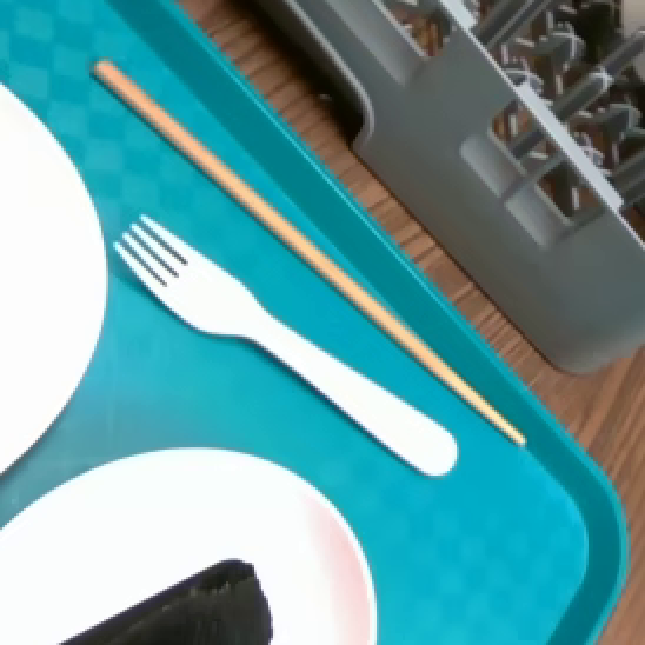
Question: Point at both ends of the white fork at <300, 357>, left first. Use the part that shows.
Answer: <122, 236> and <455, 463>

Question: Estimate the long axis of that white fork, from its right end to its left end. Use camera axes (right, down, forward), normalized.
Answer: (-0.79, -0.60, -0.10)

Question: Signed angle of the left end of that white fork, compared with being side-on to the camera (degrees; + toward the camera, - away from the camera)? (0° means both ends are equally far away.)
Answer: 6

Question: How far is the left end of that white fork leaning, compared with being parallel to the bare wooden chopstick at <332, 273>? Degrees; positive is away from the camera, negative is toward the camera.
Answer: -2

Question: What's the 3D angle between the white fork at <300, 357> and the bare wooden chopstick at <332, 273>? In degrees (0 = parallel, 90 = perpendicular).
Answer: 6°.

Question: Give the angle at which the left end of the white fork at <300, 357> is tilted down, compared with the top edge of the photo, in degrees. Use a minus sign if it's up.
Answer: -34

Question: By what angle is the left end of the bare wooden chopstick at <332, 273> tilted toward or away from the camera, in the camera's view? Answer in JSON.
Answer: {"direction": "toward", "degrees": 2}

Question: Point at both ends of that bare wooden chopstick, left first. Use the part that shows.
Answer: <98, 64> and <523, 443>

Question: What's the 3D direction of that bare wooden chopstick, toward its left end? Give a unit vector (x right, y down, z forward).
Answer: (-0.73, -0.68, -0.06)

